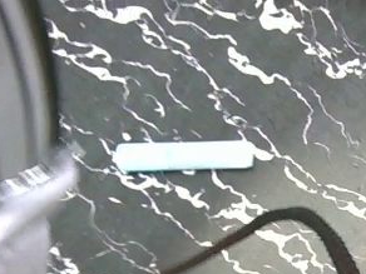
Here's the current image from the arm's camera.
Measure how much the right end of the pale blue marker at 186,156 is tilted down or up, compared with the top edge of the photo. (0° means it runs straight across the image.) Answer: up by 1°
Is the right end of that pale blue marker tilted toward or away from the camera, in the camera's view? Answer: toward
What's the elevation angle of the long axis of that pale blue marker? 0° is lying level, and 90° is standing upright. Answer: 2°
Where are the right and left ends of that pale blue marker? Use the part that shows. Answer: 254,155 and 113,158
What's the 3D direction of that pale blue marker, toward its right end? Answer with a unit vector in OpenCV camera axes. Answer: x=0.95, y=-0.07, z=-0.32
